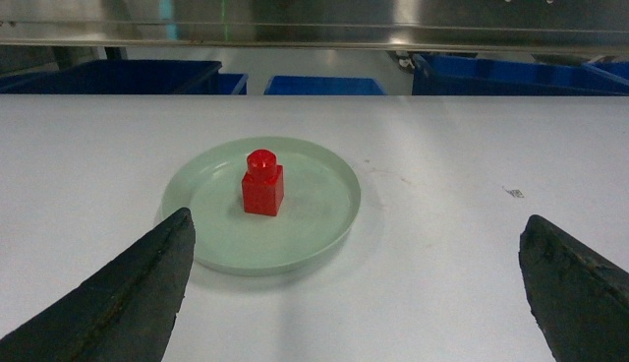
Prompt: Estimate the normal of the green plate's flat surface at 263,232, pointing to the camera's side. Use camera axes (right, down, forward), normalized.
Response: [0.02, -0.76, -0.64]

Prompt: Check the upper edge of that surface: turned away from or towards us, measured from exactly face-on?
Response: Away from us

